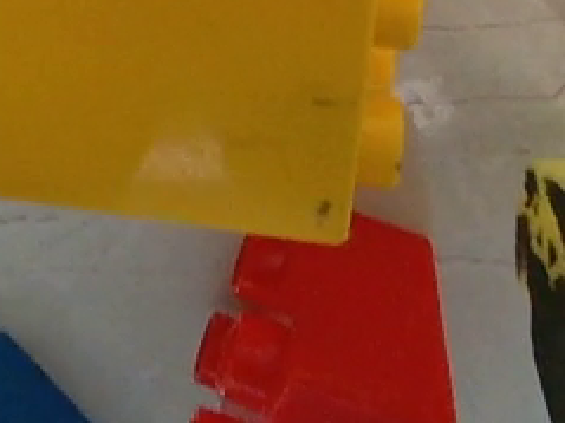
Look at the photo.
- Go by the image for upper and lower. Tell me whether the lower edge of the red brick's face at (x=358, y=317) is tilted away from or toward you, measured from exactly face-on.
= Toward.
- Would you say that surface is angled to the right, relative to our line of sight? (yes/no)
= Yes.
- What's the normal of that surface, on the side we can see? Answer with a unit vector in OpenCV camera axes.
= [0.22, -0.73, -0.64]
